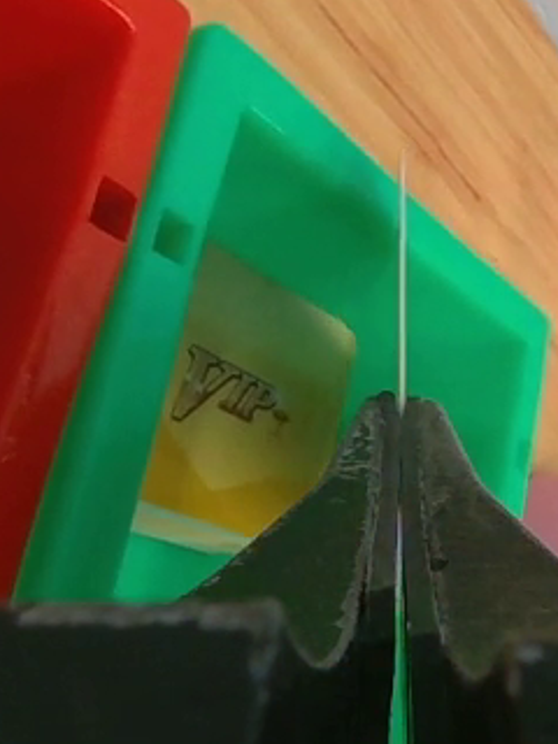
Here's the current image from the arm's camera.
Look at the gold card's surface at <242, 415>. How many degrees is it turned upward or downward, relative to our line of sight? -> down by 4°
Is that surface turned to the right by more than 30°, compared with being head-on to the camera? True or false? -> true
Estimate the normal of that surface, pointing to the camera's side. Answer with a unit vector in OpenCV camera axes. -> [0.74, 0.02, -0.68]
